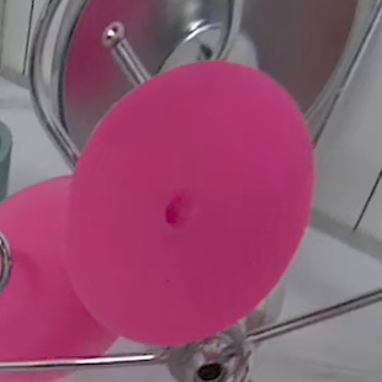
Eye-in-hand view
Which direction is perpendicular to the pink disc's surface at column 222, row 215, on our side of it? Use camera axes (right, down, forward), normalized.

x=0.32, y=-0.10, z=-0.94

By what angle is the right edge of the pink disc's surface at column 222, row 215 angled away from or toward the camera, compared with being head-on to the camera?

20° away

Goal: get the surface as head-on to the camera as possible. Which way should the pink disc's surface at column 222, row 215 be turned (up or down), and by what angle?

Turn it 5° down

